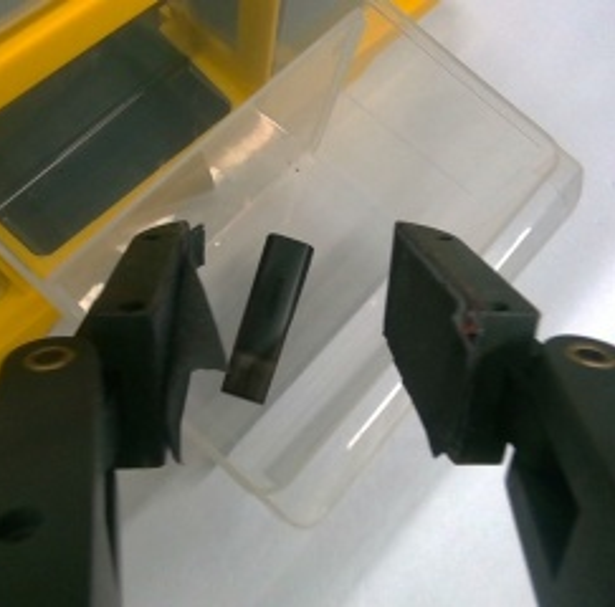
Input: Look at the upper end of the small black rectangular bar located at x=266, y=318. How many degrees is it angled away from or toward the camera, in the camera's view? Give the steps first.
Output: Ends: upper x=293, y=239; lower x=240, y=397
Axis, lower to upper (right, down, forward): [0.29, -0.93, 0.24]
Result: 11° away
